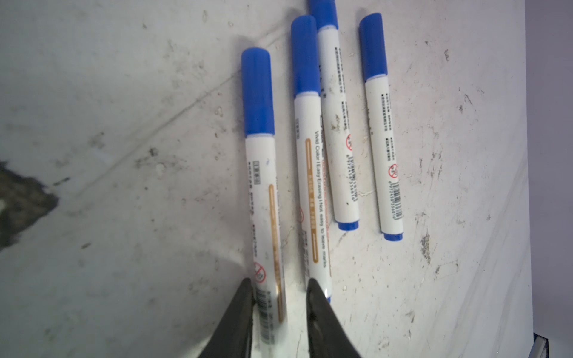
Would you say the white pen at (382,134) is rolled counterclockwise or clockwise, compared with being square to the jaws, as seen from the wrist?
counterclockwise
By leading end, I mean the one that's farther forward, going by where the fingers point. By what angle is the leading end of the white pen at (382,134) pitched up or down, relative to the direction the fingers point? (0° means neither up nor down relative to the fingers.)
up by 70 degrees
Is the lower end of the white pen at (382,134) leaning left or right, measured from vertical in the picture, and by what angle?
right by 6 degrees
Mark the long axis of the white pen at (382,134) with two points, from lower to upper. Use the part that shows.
(393,240) and (369,14)
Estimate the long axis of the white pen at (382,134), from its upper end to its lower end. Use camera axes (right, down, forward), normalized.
[0.16, 0.98, 0.13]
